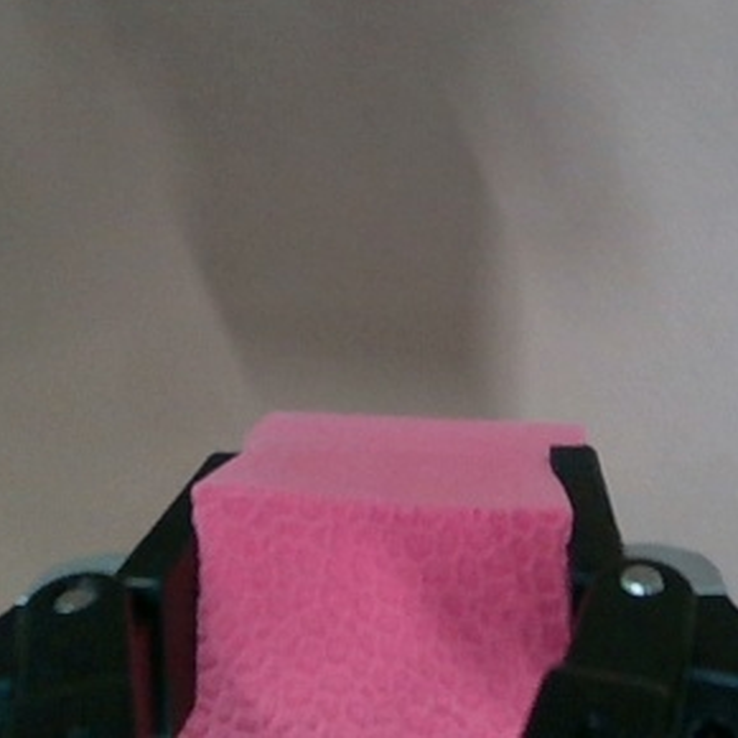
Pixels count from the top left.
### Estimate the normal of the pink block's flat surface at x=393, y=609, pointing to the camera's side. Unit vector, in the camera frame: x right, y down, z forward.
(-0.21, 0.22, -0.95)

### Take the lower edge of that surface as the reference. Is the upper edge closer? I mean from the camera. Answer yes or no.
Yes

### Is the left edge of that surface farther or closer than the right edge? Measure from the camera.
Farther

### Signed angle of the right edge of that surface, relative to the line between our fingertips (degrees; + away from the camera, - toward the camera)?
-7

